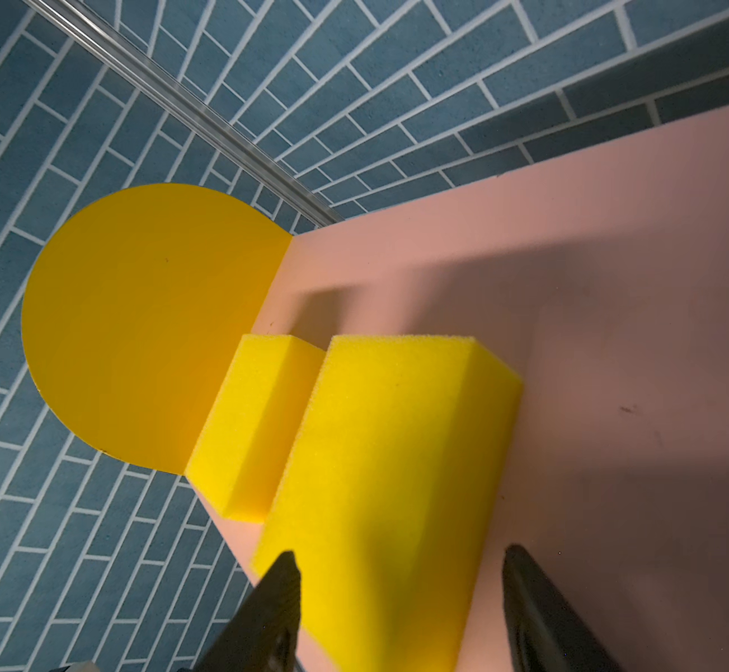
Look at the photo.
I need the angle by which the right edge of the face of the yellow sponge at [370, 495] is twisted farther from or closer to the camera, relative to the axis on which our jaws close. closer by 41°
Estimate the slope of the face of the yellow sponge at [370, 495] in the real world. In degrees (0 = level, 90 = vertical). 2°
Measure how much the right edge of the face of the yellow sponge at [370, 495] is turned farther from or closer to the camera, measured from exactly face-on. closer by 45°
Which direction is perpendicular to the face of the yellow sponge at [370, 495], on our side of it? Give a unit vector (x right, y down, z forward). [-0.71, -0.41, -0.58]
